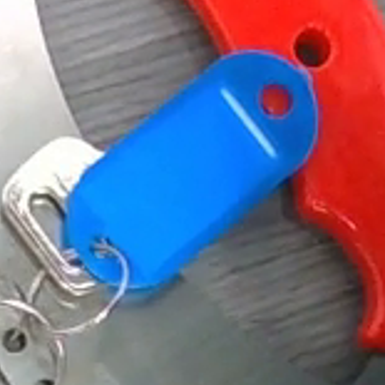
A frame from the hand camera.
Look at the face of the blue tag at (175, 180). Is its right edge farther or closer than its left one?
farther
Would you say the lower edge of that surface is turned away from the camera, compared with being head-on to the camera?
no
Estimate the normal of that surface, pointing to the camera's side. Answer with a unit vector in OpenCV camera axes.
[0.24, -0.31, -0.92]
